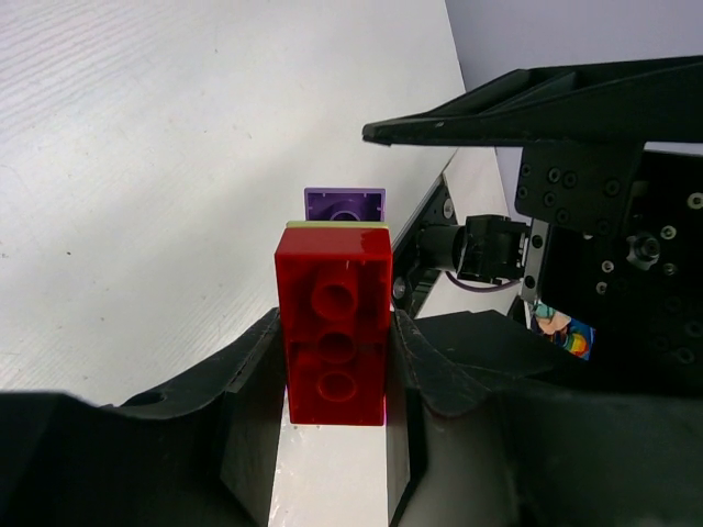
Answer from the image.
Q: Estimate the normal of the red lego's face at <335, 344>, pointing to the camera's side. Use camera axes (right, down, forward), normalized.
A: x=-0.01, y=0.44, z=-0.90
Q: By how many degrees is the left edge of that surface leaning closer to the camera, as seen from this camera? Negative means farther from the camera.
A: -3
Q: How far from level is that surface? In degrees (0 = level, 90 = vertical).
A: 54°
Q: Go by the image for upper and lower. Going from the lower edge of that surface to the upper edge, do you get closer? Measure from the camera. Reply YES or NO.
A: YES
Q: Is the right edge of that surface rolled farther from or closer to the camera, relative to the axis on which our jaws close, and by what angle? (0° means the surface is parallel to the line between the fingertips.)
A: Closer to the camera by 1°
